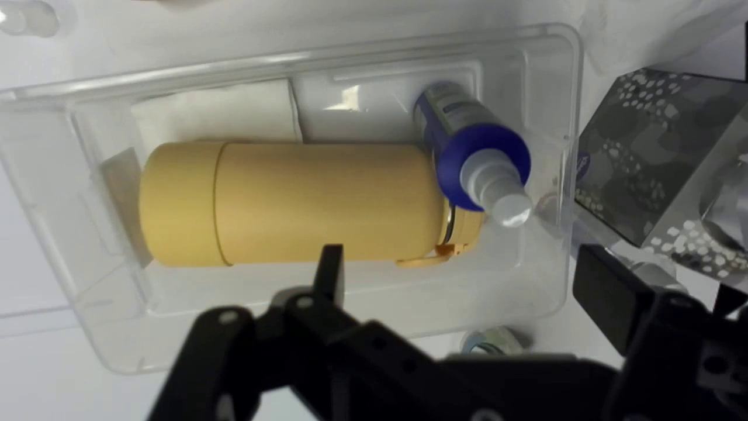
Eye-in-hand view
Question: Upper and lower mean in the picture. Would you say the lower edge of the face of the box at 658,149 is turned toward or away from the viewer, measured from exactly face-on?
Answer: toward

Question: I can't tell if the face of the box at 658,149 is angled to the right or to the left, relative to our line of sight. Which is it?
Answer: left

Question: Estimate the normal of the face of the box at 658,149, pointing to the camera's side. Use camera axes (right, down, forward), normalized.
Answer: x=-0.91, y=-0.35, z=-0.23

